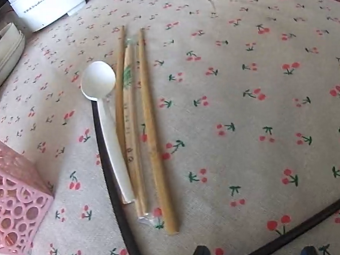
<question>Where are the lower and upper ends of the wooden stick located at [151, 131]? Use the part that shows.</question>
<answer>[173, 233] and [141, 28]</answer>
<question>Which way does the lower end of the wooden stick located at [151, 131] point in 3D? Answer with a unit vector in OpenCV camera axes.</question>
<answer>x=0.18, y=0.77, z=-0.61</answer>
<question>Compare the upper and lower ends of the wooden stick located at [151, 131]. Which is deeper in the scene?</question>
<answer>upper</answer>
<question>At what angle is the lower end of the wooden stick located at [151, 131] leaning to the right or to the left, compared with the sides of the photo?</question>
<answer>right by 9 degrees</answer>
